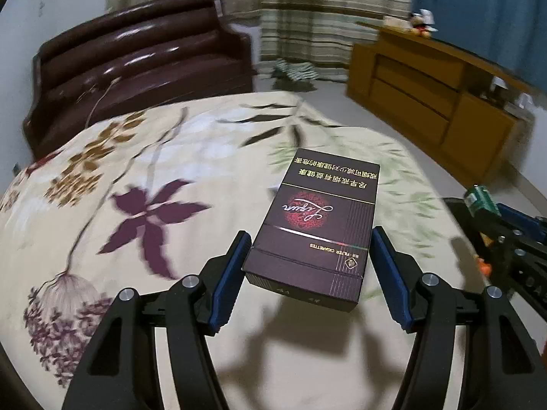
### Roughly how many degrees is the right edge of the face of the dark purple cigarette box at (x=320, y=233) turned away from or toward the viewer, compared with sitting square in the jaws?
0°

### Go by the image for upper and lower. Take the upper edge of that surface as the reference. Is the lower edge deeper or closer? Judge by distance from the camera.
closer

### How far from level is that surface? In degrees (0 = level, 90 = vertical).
7°

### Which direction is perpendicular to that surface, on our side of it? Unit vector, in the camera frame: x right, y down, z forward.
x=-0.11, y=-0.57, z=-0.82

